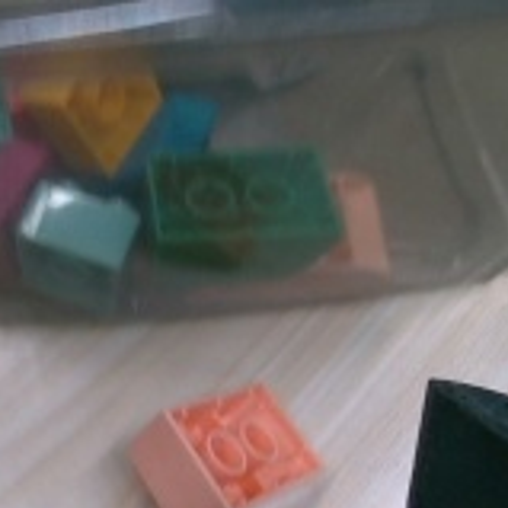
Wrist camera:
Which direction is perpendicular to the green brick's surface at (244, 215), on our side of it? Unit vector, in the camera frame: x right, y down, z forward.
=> [0.18, 0.89, -0.41]
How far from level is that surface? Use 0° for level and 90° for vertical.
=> 84°.
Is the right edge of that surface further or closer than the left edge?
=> Further.
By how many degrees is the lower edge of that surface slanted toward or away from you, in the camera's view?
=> Away from me by 62°.
